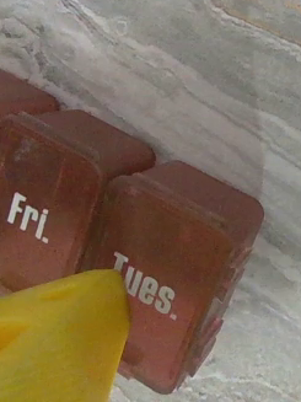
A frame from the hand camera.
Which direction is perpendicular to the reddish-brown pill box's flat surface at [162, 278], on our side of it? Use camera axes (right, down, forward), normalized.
[-0.44, 0.29, -0.85]
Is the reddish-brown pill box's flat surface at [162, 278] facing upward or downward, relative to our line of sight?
Down.
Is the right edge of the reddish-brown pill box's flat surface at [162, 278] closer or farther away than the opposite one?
Closer.
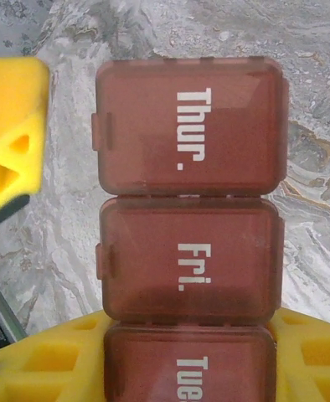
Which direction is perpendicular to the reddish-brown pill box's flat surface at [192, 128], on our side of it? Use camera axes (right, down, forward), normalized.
[-0.13, 0.12, -0.98]
